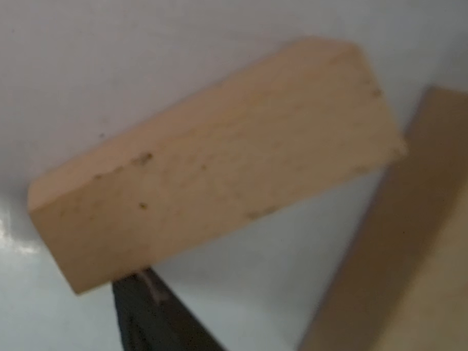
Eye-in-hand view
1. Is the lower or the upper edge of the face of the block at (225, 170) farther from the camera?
The lower edge
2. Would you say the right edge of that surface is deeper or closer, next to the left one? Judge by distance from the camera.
Deeper
